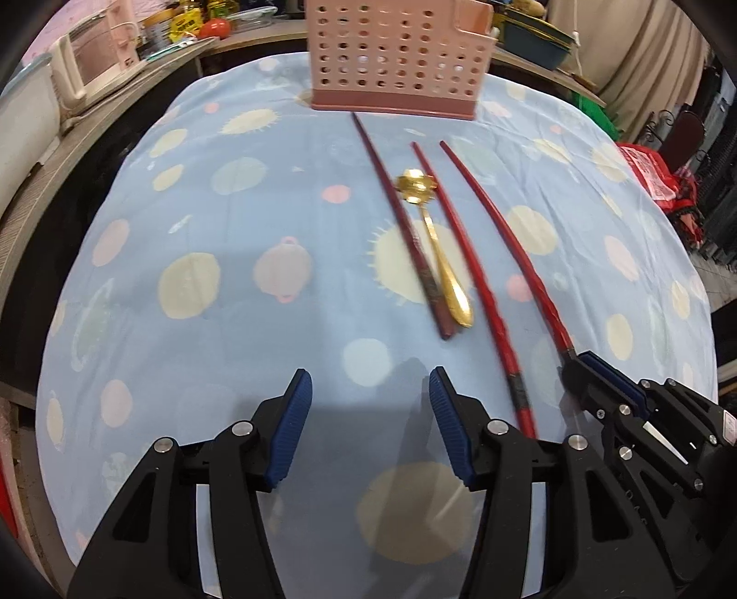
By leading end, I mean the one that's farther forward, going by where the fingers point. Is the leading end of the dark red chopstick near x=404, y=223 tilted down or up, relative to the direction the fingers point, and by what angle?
48° up
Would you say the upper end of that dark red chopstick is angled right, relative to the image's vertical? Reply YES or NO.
NO
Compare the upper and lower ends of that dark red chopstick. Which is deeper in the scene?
upper
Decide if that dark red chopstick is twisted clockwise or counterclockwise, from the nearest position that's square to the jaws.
counterclockwise
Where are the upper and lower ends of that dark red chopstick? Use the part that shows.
x=351, y=112 and x=449, y=338
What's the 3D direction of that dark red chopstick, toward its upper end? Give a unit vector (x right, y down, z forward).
x=-0.24, y=-0.87, z=0.44
